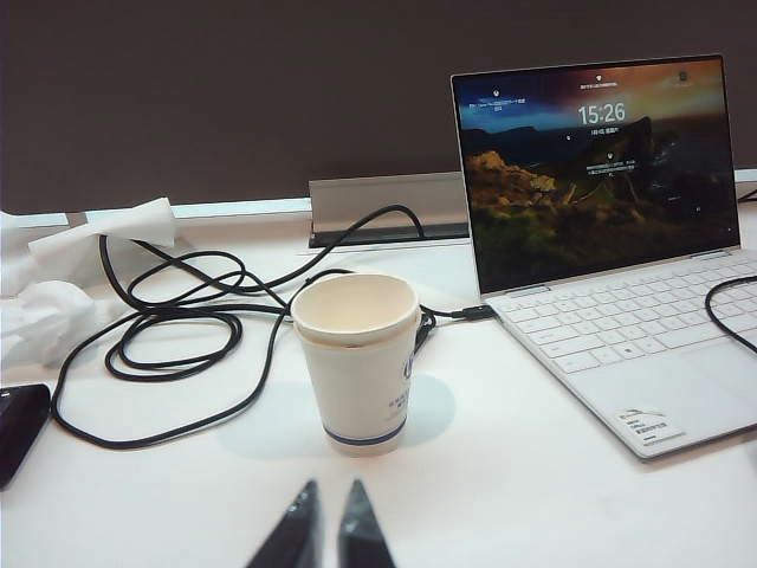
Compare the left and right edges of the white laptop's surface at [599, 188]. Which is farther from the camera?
Right
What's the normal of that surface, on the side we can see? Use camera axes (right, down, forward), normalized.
x=0.24, y=0.06, z=-0.97
